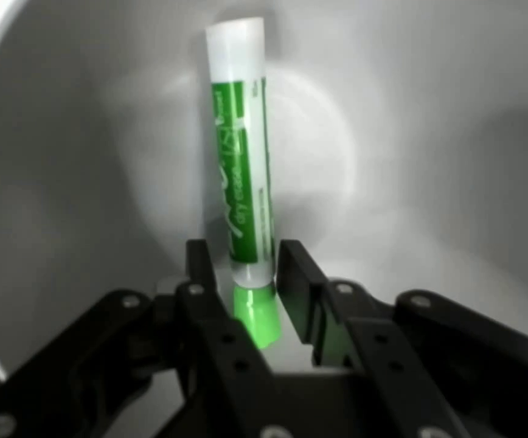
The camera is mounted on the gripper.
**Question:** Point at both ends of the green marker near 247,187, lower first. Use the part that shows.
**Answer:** 261,348 and 233,20

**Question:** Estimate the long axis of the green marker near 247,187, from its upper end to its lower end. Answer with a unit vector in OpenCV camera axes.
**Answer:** (0.07, 0.93, 0.36)

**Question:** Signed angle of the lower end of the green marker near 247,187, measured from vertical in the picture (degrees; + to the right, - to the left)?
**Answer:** 5

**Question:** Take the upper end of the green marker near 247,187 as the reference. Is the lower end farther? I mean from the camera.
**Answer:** yes

